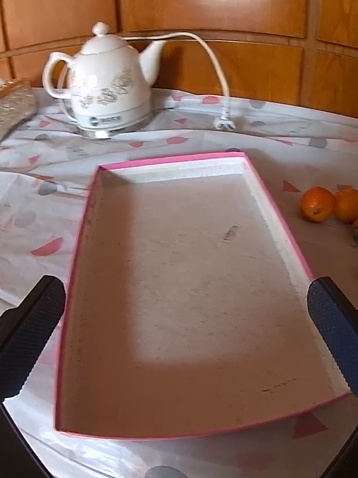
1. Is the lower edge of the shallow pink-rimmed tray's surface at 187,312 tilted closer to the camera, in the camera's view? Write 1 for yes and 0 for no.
1
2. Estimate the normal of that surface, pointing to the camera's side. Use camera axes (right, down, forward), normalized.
(-0.05, -0.69, -0.72)
